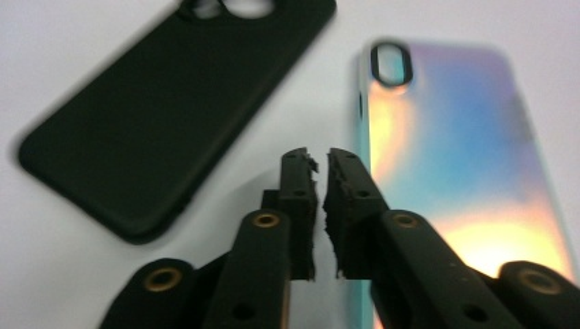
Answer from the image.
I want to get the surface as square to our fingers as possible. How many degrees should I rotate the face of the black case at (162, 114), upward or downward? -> turn it down by 43 degrees
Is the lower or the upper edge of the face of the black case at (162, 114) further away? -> upper
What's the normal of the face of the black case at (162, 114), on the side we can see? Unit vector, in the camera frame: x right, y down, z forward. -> [0.03, -0.44, -0.90]
